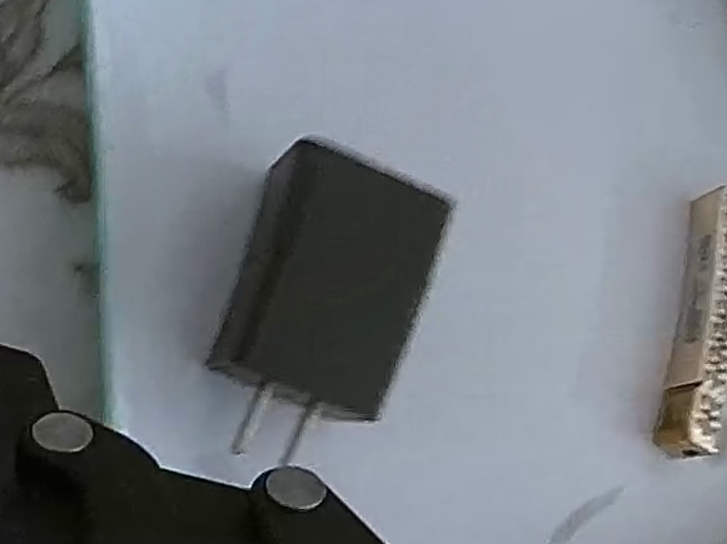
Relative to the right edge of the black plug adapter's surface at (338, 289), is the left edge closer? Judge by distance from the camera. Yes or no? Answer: Yes.
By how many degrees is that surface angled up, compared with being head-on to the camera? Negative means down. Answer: 4
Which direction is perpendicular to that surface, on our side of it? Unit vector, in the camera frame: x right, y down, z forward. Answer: [0.38, -0.09, -0.92]
